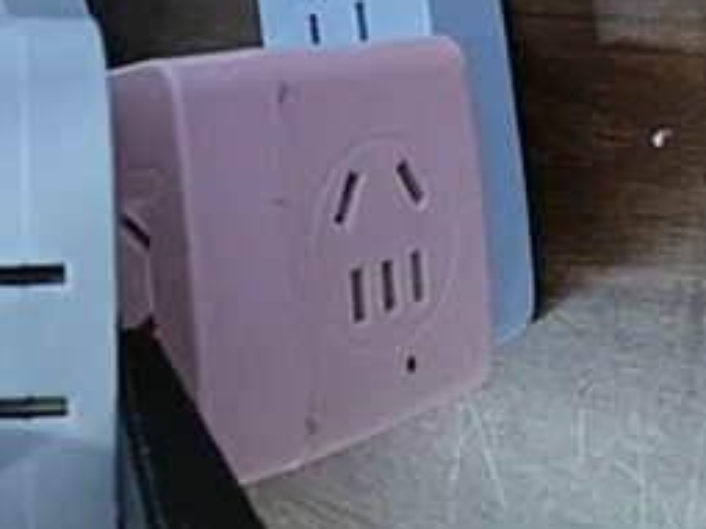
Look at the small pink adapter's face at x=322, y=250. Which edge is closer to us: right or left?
left
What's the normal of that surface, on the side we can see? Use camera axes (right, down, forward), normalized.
(0.74, 0.03, -0.68)
